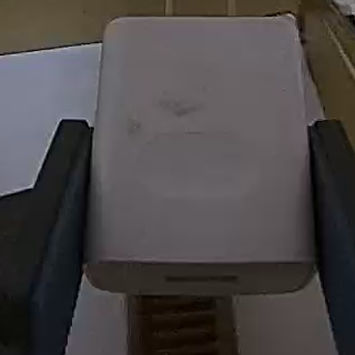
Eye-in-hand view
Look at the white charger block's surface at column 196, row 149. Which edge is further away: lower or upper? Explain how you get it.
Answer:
Normal (right, down, forward): x=-0.04, y=-0.42, z=-0.91
Result: Upper.
